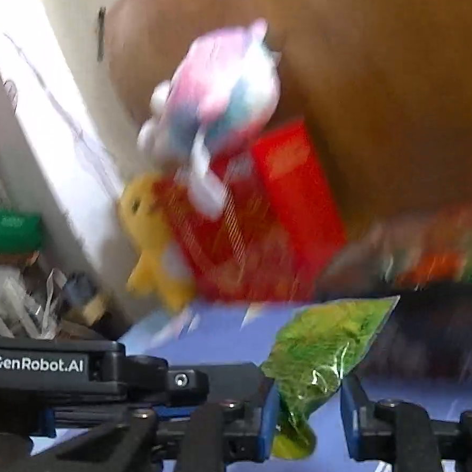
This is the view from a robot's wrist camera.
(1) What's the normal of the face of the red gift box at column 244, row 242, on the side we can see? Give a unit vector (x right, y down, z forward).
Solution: x=-0.64, y=0.43, z=-0.64
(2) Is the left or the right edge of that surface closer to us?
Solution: Right.
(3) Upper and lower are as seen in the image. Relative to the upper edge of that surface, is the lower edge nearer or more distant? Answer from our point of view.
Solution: More distant.
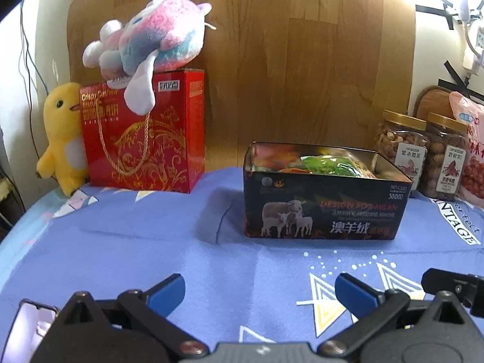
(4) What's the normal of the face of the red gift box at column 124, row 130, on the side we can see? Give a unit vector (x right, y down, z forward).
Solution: x=-0.10, y=0.41, z=-0.91
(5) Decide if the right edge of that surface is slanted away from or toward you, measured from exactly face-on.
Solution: Toward.
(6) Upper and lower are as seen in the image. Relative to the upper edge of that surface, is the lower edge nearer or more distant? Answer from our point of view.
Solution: More distant.
